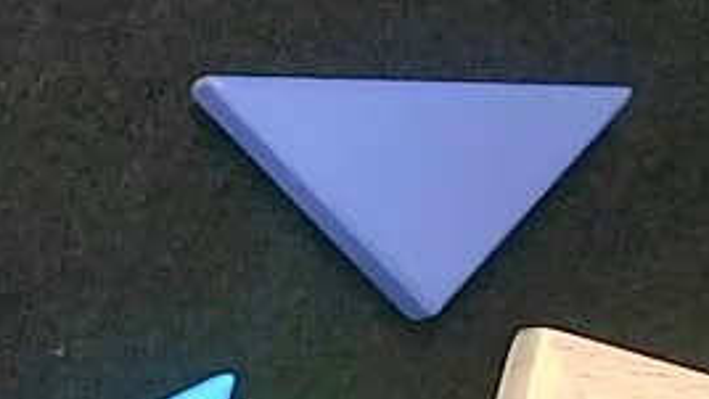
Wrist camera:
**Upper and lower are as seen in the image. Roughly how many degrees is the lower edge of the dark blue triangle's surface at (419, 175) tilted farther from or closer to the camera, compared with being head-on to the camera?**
closer by 12°

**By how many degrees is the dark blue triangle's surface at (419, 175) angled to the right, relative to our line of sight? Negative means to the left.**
25

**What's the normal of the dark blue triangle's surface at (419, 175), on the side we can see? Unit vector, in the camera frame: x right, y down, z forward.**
(0.37, -0.18, -0.91)

